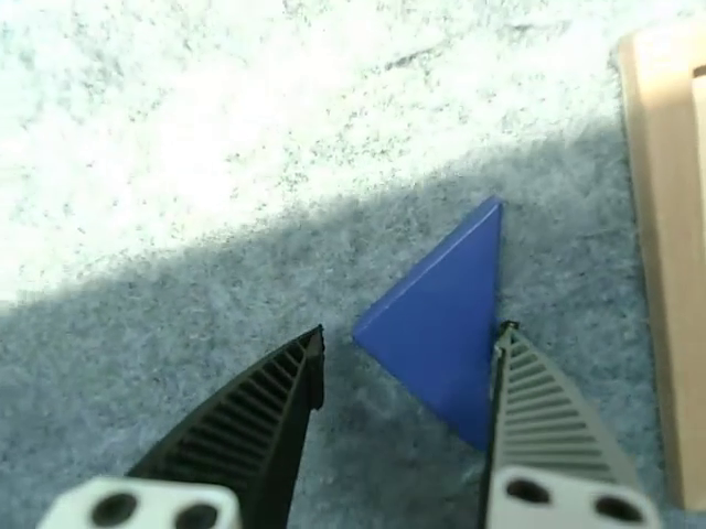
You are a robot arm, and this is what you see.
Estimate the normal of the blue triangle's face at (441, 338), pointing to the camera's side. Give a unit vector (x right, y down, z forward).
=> [-0.04, 0.30, -0.95]
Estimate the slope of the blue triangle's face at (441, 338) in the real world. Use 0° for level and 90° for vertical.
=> 1°
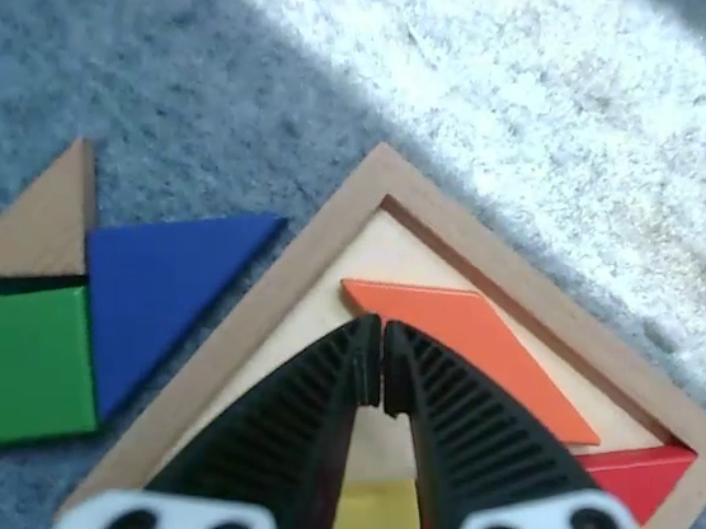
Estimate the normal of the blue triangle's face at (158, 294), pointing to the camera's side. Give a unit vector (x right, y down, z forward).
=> [-0.06, -0.02, -1.00]
